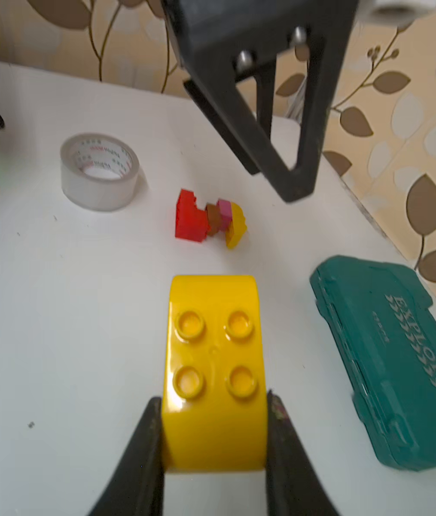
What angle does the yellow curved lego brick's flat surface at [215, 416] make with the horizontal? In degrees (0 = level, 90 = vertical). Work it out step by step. Normal (right, down, forward): [0.02, -0.28, -0.96]
Up: [0.36, -0.60, -0.71]
Result: 31°
